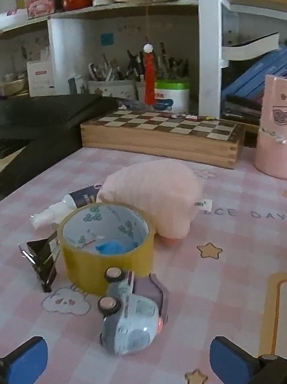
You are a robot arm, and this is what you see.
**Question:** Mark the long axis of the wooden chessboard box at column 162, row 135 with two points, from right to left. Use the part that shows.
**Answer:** column 242, row 147 and column 80, row 130

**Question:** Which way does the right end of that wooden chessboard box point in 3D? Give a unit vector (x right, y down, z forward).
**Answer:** (0.93, 0.15, -0.35)

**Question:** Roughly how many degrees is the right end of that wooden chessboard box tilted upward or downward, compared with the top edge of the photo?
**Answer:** Down by 6 degrees

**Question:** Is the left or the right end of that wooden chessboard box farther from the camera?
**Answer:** Left

